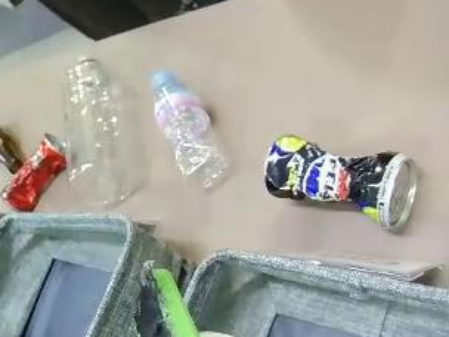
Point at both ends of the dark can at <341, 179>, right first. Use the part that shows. <415, 195> and <266, 163>
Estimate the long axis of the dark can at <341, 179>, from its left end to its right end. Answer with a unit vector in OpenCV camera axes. x=0.71, y=0.16, z=-0.69
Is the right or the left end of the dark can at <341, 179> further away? Left
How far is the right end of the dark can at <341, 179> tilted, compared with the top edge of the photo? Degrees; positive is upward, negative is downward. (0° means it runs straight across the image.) -12
